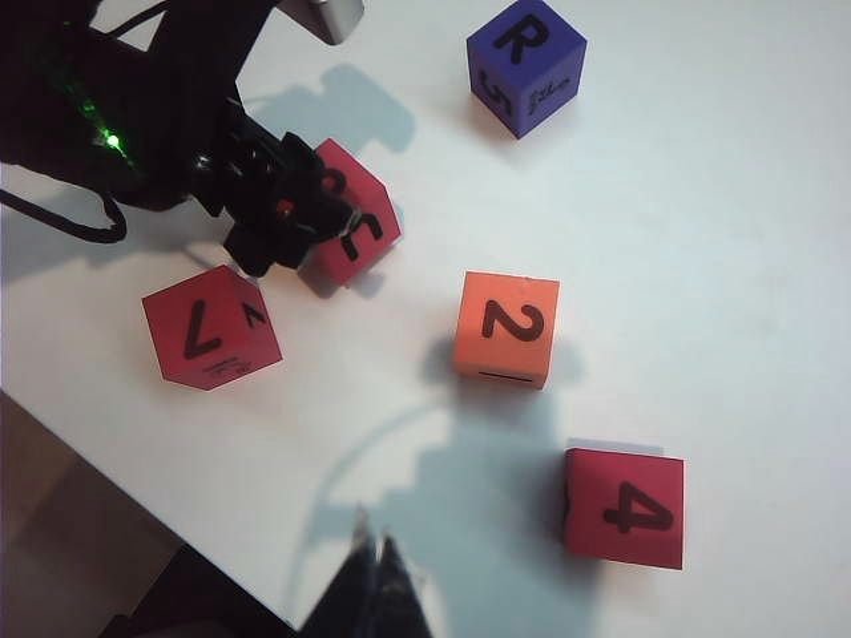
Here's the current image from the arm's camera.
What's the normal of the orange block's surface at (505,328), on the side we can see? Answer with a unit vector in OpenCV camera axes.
(-0.13, -0.24, -0.96)
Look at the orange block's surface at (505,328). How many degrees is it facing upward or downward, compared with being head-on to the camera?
upward by 13°
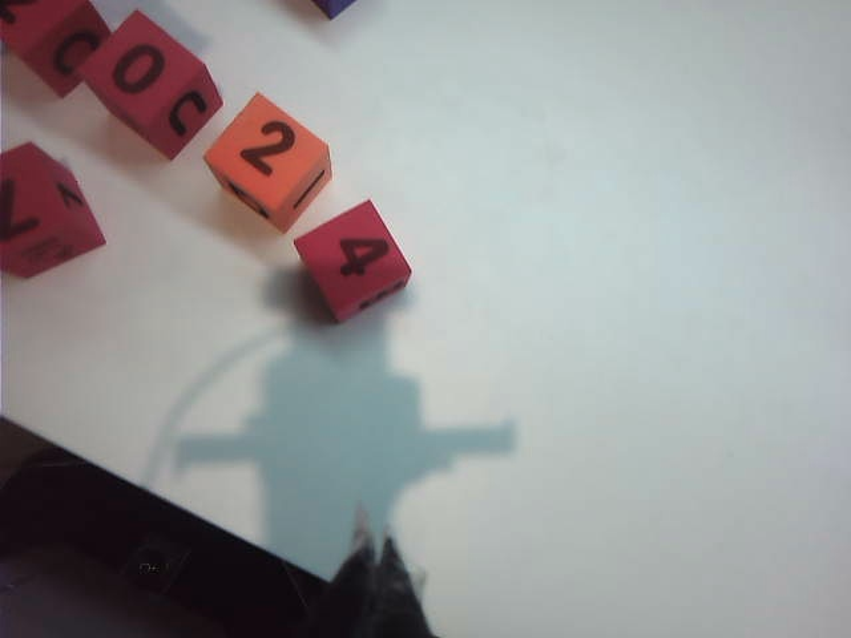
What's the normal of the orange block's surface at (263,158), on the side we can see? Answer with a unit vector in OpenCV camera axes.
(0.12, -0.10, -0.99)
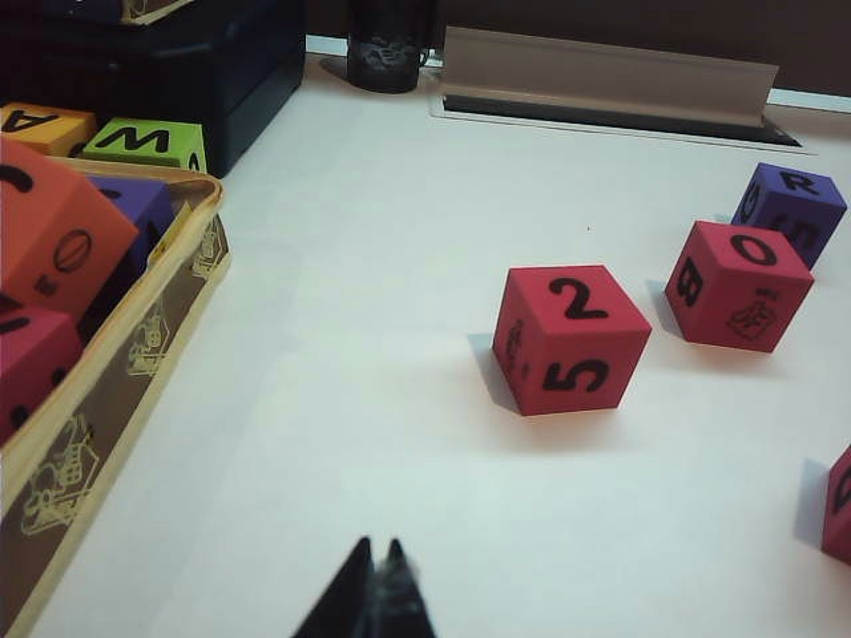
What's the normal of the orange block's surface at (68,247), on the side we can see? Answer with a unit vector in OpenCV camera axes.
(0.91, 0.39, -0.13)
